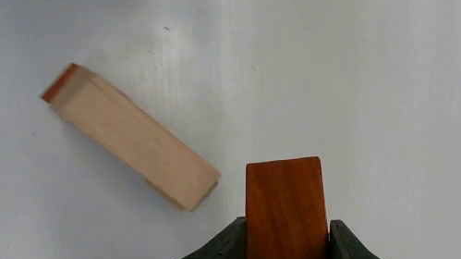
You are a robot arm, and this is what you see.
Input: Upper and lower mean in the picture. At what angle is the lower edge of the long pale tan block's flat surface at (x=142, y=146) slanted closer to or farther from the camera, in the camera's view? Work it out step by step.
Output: Normal (right, down, forward): (0.22, 0.01, -0.97)
Result: farther from the camera by 3°
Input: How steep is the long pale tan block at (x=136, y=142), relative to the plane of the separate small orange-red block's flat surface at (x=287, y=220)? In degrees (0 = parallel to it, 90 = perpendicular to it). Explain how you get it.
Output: Ends: right (x=203, y=198); left (x=58, y=76)
Axis, left to right (right, down, forward): (0.70, 0.69, 0.17)
Other normal: (-0.20, -0.39, -0.90)
Result: 34°
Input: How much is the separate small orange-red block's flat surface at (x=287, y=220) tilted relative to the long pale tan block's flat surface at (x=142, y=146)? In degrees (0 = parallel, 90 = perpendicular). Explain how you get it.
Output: Normal (right, down, forward): (-0.20, -0.39, -0.90)
Other normal: (0.22, 0.01, -0.97)
Result: 34°
